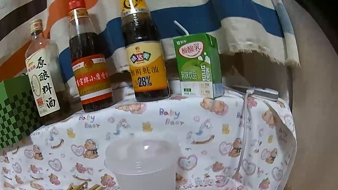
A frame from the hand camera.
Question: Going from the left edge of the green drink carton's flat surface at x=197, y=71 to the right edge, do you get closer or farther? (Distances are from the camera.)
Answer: closer

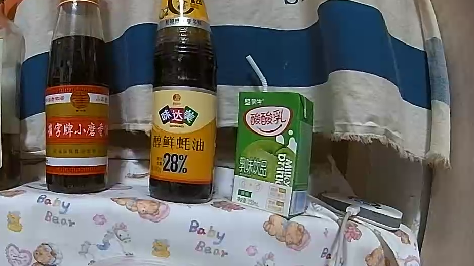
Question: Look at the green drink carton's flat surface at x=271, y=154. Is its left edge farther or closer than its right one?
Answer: farther

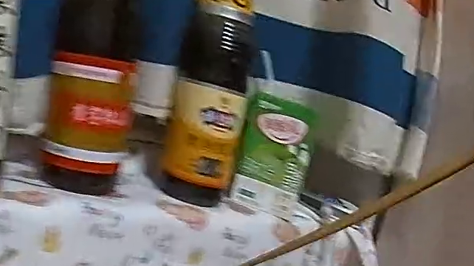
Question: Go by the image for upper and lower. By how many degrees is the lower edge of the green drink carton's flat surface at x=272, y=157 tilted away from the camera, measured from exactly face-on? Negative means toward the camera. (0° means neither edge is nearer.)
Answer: 5

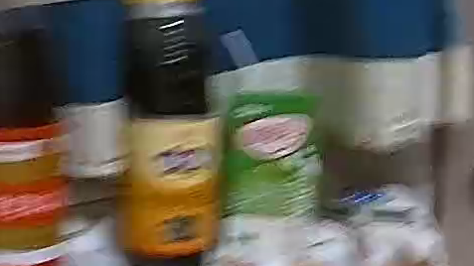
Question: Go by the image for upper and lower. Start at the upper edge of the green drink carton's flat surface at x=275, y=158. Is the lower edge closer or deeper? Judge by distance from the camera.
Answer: deeper

